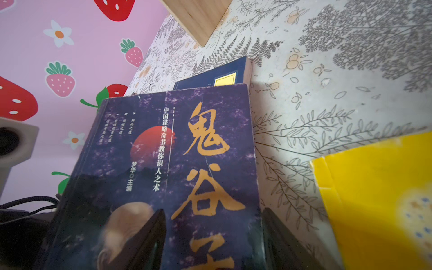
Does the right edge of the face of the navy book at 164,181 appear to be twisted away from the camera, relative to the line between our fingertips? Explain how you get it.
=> Normal (right, down, forward): x=-0.13, y=-0.42, z=-0.90
Line between the fingertips: x=1.00, y=0.00, z=0.03
Result: nope
